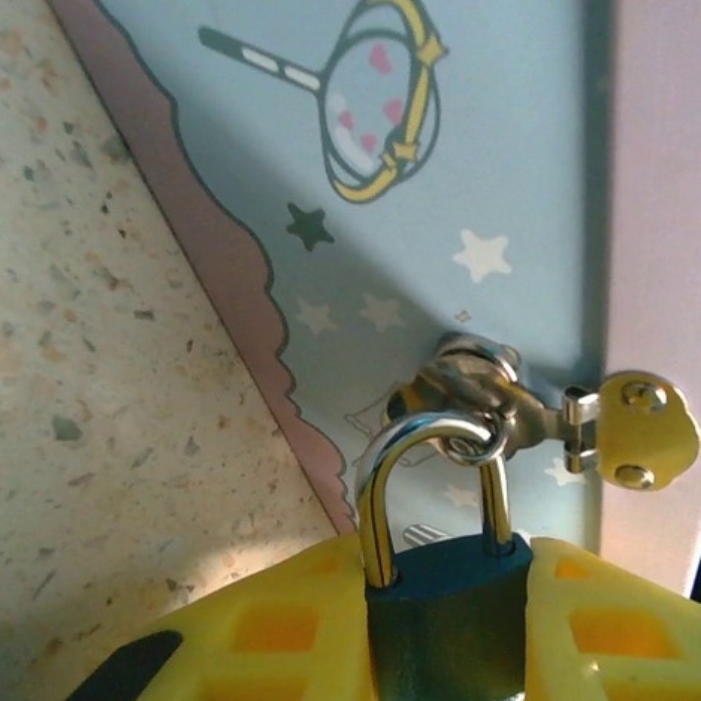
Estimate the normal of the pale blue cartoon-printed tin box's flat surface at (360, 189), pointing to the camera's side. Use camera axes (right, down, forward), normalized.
x=-0.45, y=0.68, z=-0.58
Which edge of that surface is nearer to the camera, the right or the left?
right
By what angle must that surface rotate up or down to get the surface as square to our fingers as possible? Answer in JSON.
{"turn": "up", "degrees": 20}
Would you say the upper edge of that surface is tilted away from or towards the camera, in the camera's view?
towards
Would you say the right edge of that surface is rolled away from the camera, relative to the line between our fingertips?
no
